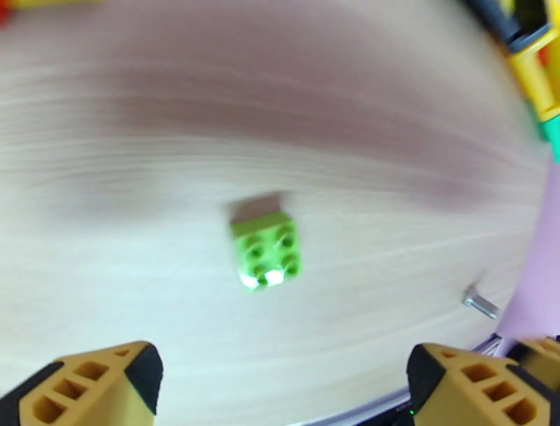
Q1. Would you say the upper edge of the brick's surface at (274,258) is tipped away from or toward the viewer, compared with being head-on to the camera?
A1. Toward the viewer.

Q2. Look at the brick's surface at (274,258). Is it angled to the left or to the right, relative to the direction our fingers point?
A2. To the right.

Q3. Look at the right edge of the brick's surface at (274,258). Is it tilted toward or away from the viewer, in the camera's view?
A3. Away from the viewer.

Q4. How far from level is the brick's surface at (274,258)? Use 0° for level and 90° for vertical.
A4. 9°.

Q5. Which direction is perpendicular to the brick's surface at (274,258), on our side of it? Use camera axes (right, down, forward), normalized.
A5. x=0.39, y=0.15, z=-0.91

